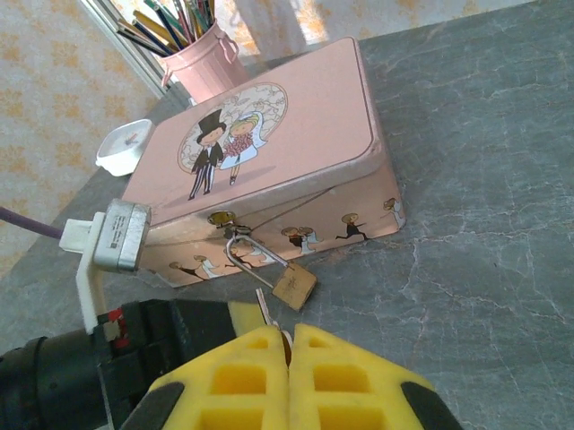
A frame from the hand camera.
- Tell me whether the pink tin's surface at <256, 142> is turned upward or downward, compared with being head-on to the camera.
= Up.
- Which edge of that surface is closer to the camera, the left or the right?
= Right.
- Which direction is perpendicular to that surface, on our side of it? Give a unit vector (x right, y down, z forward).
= x=-0.45, y=-0.59, z=-0.67
